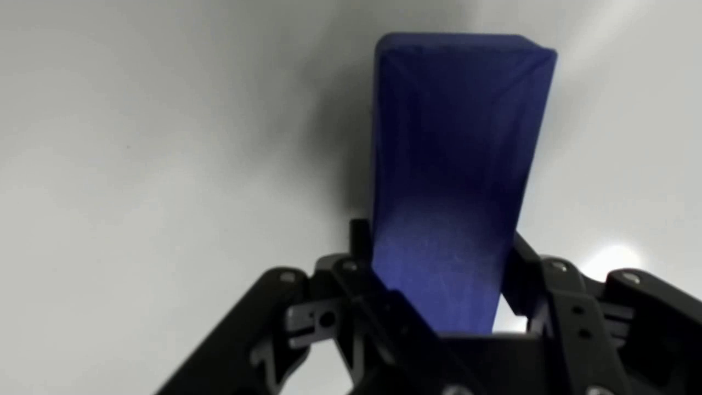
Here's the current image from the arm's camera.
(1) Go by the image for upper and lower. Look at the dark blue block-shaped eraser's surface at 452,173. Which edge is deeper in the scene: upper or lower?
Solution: The lower edge
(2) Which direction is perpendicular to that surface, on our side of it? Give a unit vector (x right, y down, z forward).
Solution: x=-0.04, y=0.39, z=-0.92
